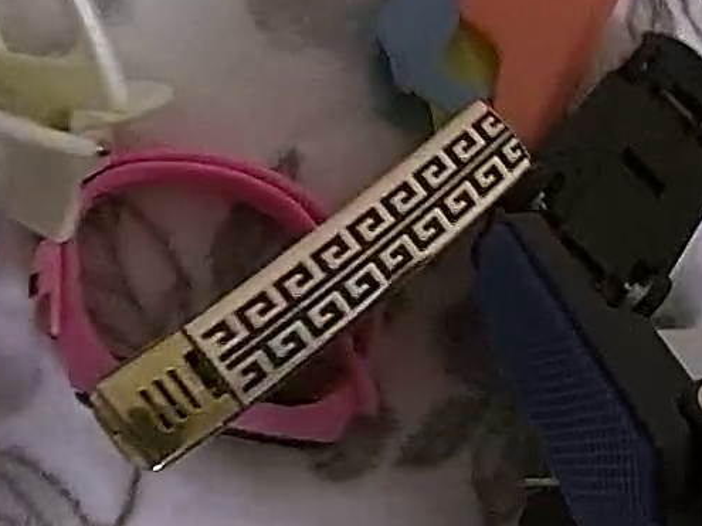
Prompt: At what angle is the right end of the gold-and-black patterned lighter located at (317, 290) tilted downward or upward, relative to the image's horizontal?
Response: 39° up

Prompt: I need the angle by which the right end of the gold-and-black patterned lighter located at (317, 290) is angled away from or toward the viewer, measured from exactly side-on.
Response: 21° away

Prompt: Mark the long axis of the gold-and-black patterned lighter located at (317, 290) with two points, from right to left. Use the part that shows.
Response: (510, 123) and (114, 443)

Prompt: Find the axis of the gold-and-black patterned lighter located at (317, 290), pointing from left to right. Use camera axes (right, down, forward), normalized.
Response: x=0.71, y=-0.60, z=0.37

